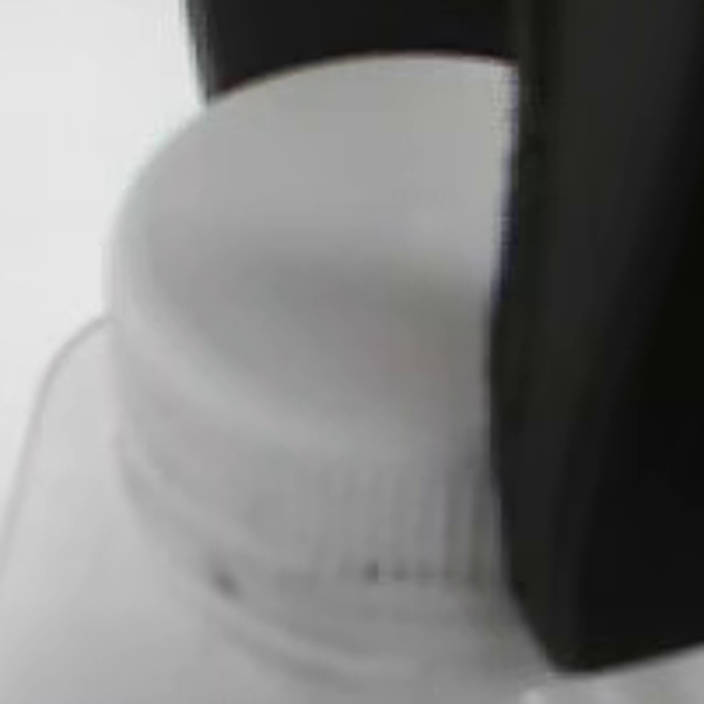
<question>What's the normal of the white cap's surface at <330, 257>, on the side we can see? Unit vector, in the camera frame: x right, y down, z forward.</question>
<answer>[0.09, -0.65, -0.76]</answer>
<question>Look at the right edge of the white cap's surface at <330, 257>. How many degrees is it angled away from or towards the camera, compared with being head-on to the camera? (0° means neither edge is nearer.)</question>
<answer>7 degrees away from the camera.</answer>
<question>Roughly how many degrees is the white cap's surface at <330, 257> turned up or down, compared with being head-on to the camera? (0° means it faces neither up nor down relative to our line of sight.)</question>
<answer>44 degrees up.</answer>
